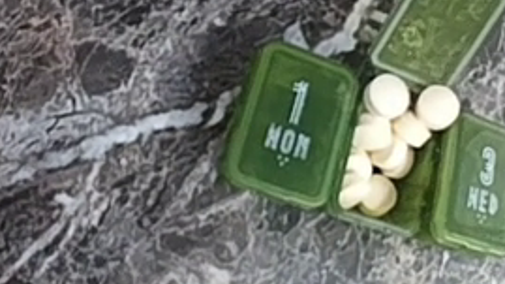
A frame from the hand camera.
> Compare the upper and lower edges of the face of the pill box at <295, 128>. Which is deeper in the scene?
The upper edge.
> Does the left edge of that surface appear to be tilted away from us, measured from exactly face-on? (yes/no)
No.
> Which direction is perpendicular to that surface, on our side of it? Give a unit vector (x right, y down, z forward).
x=0.25, y=-0.14, z=-0.96
